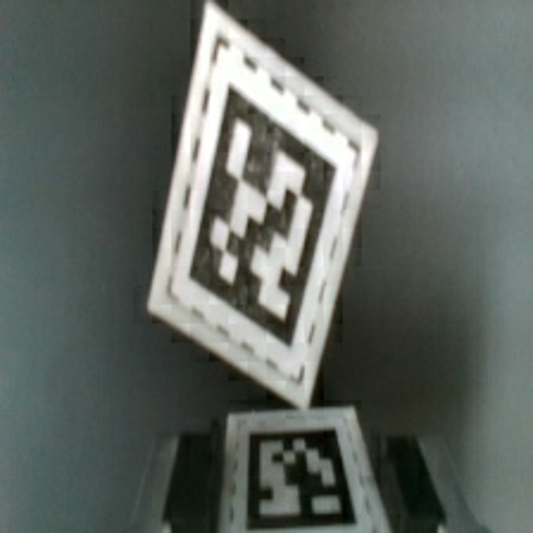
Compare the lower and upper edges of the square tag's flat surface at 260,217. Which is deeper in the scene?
The lower edge.
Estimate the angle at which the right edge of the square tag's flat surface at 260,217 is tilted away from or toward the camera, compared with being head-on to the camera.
0 degrees.
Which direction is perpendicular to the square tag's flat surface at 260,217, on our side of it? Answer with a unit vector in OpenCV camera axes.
(0.02, 0.24, -0.97)
